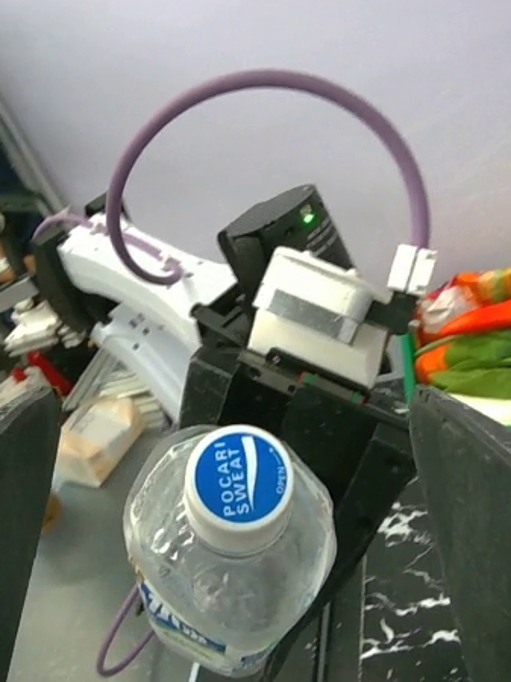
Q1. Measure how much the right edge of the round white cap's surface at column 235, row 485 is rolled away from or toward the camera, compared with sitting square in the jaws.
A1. Toward the camera by 3°

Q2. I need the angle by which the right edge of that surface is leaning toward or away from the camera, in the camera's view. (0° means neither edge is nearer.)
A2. Toward the camera by 5°

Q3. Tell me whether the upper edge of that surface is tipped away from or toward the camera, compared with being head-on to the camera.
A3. Away from the camera

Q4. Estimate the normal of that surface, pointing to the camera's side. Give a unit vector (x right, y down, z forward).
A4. (-0.05, -0.39, -0.92)

